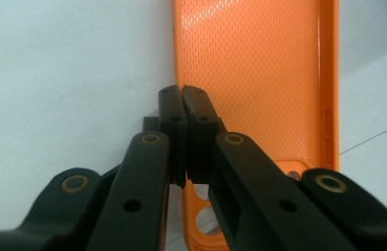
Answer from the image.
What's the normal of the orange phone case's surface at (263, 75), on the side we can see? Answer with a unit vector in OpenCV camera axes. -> x=0.16, y=0.08, z=-0.98
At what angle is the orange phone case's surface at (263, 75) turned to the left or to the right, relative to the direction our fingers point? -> 2 deg right
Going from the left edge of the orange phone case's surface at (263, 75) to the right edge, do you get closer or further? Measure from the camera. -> further
